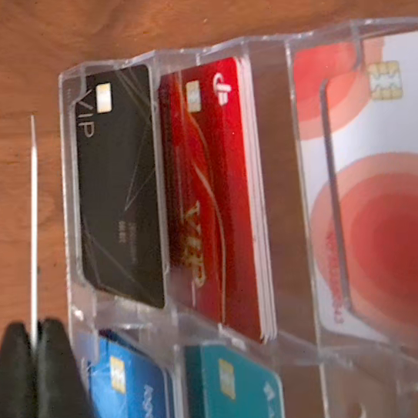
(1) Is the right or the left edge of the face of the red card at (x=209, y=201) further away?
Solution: Left
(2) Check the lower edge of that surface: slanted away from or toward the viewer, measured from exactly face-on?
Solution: Away
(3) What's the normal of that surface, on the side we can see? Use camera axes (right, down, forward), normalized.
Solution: (-0.80, 0.09, -0.59)
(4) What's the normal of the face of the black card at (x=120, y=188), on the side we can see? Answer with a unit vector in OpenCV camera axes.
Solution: (-0.62, 0.10, -0.78)
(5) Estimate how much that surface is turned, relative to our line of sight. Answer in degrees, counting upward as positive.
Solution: -6
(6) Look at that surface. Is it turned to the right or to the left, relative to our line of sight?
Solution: Left
